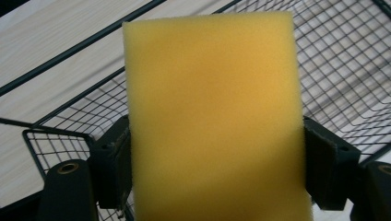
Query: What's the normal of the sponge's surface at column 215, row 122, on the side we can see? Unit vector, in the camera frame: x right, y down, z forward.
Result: x=0.03, y=0.02, z=-1.00
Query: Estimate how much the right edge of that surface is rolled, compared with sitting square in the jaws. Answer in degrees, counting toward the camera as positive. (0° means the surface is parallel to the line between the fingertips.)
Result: -2
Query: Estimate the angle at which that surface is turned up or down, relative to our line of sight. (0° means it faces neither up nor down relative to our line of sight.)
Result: down by 5 deg
